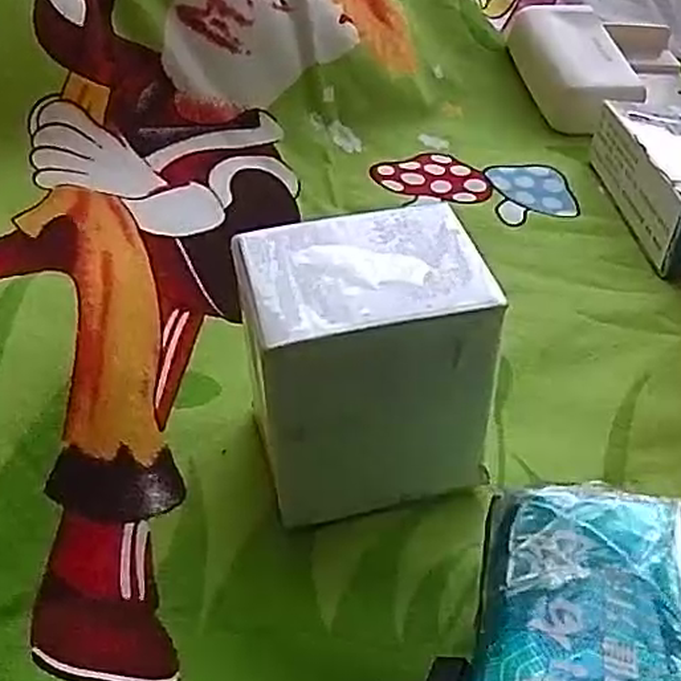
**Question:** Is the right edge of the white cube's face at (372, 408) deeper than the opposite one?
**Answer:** Yes

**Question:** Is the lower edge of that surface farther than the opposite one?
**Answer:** Yes

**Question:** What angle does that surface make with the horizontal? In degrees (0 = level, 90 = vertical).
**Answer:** 89 degrees

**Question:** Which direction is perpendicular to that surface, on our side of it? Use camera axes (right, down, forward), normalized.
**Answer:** x=0.25, y=0.60, z=-0.76

